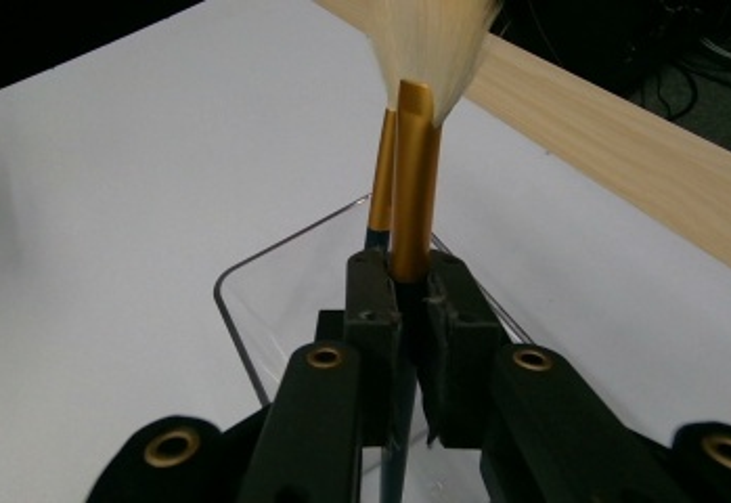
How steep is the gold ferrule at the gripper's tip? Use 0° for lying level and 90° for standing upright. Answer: 60°
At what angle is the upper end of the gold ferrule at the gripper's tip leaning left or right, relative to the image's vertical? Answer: 5° right
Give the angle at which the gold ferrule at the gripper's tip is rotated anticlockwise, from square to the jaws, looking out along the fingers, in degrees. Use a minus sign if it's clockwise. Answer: -1
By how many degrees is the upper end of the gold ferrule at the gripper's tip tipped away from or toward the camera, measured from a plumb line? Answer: 29° away
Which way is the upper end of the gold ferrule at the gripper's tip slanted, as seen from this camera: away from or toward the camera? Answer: Toward
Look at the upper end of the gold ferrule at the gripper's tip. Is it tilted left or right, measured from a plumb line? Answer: Right
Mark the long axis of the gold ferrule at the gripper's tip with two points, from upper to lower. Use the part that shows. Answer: (421,81) and (405,282)
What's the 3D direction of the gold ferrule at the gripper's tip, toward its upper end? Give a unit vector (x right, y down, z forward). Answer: [0.04, -0.90, -0.42]
